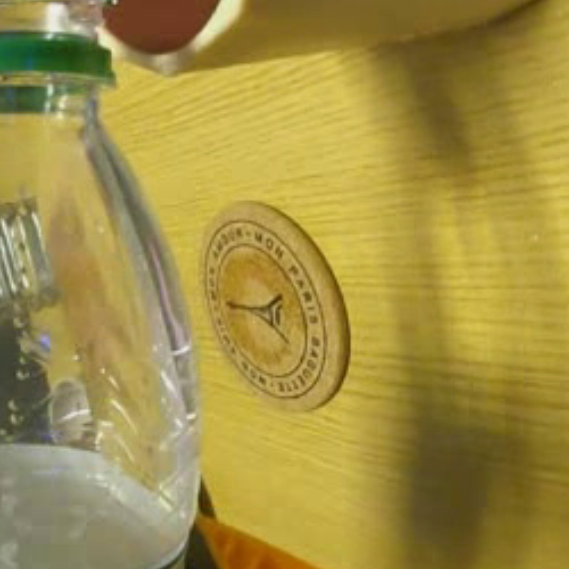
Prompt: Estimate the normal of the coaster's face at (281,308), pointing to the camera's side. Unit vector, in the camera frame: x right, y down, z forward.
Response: (-0.80, 0.27, -0.54)

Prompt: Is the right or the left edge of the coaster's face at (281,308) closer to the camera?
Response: right

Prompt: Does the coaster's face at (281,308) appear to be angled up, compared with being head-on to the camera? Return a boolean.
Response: false

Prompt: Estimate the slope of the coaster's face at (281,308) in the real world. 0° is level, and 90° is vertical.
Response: 2 degrees

